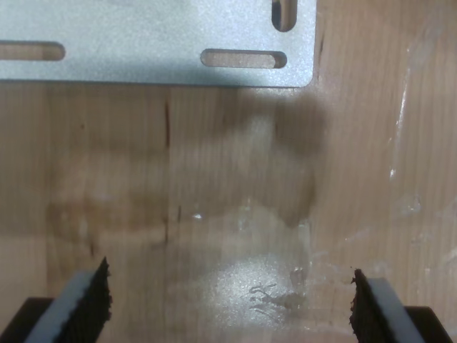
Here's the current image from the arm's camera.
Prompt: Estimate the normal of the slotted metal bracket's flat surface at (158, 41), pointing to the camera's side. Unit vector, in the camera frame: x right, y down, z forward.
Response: (0.13, 0.20, -0.97)

